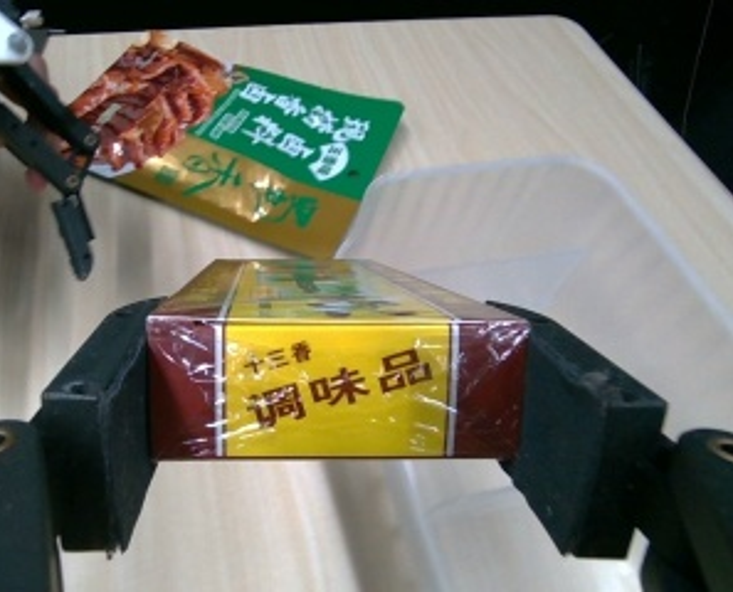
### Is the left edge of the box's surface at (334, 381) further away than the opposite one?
No

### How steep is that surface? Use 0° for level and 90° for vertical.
42 degrees

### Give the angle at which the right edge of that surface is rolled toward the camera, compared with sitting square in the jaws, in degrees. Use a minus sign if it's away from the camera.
-2

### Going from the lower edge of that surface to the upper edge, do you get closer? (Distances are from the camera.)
Yes

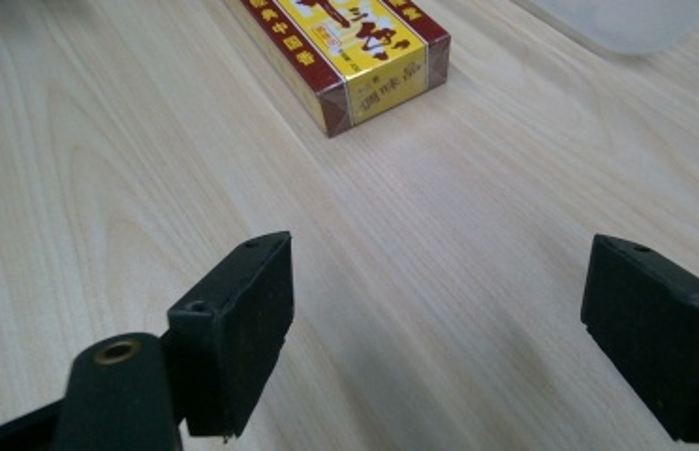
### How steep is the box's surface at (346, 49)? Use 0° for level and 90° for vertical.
1 degree

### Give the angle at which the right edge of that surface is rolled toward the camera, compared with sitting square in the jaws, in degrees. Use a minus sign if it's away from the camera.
2

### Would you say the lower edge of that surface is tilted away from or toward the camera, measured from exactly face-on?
Toward

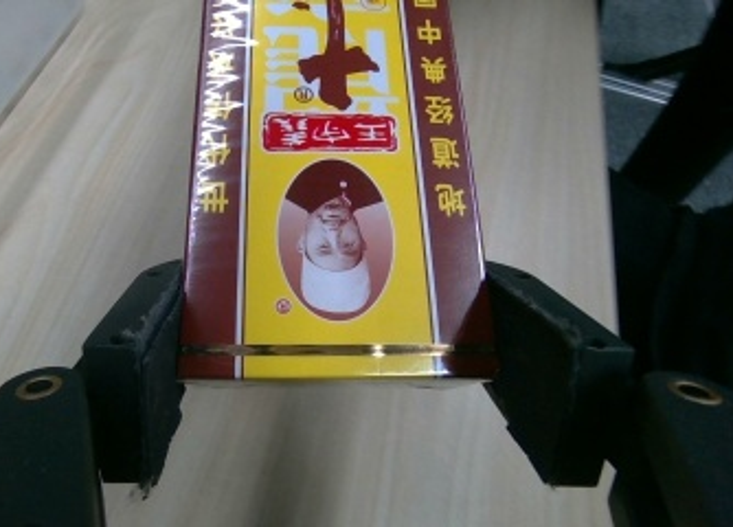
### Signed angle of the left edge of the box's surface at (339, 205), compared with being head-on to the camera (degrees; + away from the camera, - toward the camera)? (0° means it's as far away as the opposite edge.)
-7

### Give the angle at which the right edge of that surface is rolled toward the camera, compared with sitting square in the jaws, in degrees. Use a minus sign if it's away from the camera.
-1

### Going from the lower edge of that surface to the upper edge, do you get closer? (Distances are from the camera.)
No

